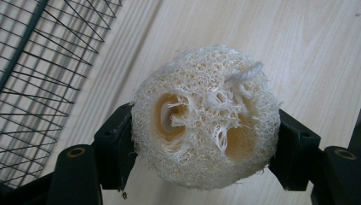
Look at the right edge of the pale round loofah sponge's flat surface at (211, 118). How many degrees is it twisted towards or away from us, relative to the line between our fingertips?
1° towards
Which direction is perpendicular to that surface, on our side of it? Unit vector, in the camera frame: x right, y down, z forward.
[-0.01, -0.01, -1.00]
